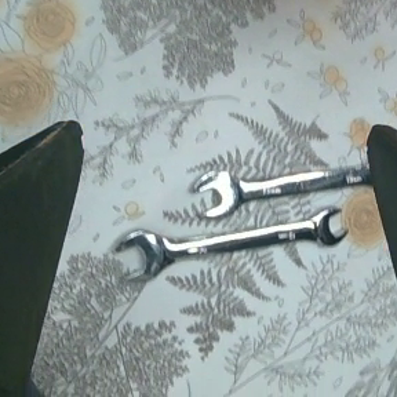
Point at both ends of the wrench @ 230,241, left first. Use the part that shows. 115,259 and 343,224
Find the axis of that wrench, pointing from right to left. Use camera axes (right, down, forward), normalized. x=-0.95, y=0.10, z=-0.30
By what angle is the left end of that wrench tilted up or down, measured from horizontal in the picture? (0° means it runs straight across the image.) 9° down
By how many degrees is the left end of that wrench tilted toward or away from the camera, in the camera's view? 21° toward
